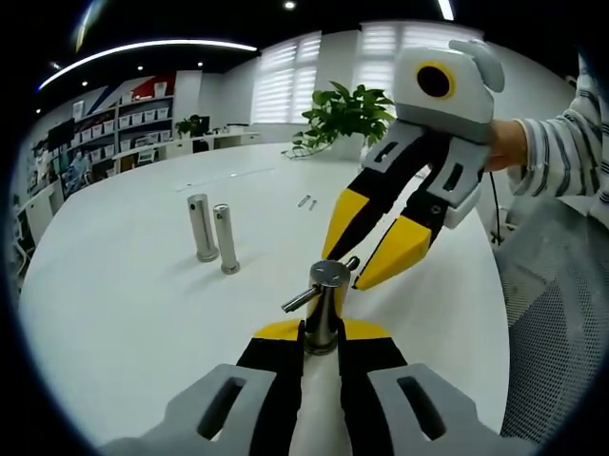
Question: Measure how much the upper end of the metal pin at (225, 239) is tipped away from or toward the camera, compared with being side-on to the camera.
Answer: Toward by 33°.

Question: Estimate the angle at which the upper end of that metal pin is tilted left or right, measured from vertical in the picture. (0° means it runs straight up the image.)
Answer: Left by 10°.

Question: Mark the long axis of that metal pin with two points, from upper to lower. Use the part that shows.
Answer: (220, 204) and (232, 273)

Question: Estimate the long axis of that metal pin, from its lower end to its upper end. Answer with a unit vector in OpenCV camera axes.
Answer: [0.07, -0.86, -0.50]

